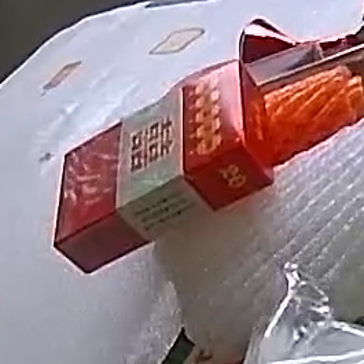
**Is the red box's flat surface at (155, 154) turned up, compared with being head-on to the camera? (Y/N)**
Y

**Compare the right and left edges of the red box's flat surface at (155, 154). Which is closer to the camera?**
the right edge

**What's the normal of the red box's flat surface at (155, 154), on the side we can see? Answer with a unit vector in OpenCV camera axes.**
[-0.55, -0.60, -0.58]

